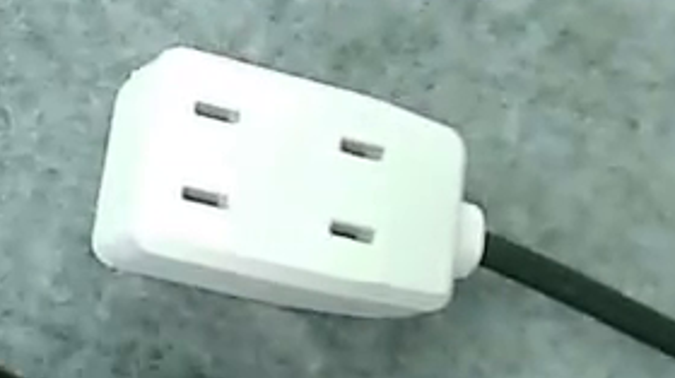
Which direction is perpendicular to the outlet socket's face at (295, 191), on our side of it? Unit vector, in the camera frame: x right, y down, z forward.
[0.48, -0.15, -0.87]
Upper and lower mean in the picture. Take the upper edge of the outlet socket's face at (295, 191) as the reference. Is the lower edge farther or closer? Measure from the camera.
closer
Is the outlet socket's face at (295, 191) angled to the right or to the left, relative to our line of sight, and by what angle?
right by 27 degrees
